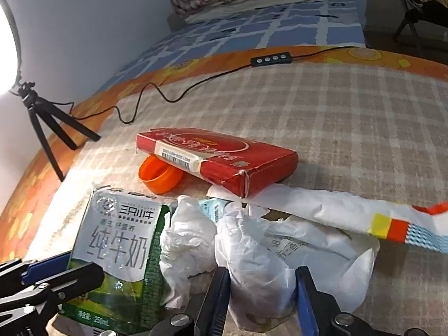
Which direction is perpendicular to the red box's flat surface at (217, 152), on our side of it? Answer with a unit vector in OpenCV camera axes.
x=0.05, y=-0.91, z=-0.40
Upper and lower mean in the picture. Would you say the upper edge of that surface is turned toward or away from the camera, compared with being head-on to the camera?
Away.
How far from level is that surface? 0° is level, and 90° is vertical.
31°.
